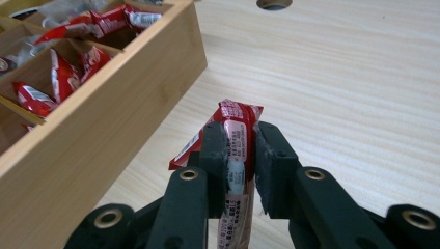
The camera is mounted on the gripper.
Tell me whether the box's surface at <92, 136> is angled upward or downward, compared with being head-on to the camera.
Down.

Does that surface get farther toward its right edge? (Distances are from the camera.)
Yes.

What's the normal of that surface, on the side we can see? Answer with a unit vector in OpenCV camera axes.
[0.87, 0.33, -0.37]

